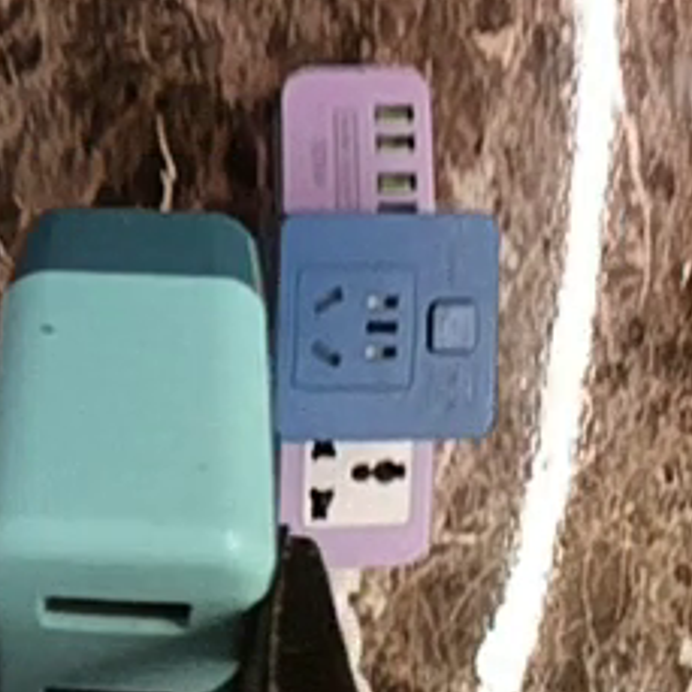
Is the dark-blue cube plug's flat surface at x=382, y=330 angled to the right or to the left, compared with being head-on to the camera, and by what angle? To the right by 11 deg.
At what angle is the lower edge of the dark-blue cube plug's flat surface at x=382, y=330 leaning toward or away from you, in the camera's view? Away from me by 2 deg.
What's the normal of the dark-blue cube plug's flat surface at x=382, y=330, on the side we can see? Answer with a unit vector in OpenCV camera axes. (0.16, 0.05, -0.99)
